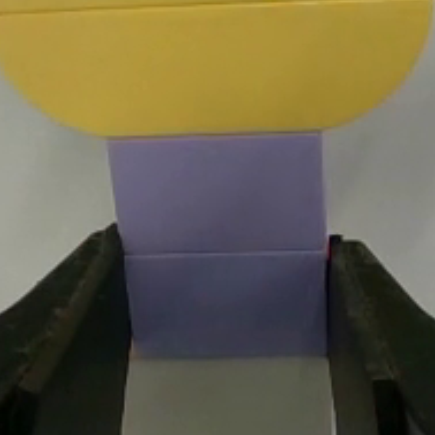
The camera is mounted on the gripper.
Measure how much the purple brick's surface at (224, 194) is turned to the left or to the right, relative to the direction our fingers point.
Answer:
3 degrees to the left
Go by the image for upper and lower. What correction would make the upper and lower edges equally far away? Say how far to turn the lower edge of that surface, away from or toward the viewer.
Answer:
Turn it 26 degrees toward the viewer
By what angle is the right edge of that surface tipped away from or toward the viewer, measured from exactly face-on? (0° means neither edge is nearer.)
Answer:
5 degrees toward the viewer
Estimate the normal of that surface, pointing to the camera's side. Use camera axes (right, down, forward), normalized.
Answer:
(-0.09, 0.46, -0.88)
